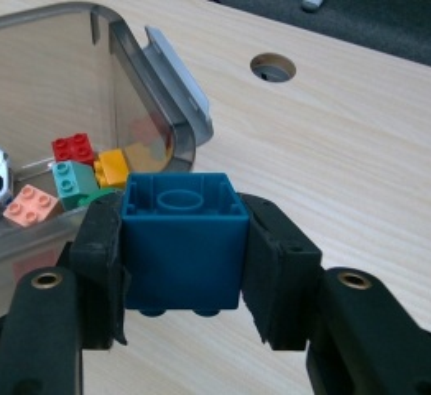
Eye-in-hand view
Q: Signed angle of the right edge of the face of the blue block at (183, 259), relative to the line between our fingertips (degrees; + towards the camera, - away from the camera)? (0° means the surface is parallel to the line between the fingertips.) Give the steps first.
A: Normal (right, down, forward): (0.12, 0.30, -0.95)
Line between the fingertips: (0.98, 0.01, 0.19)
Result: 4
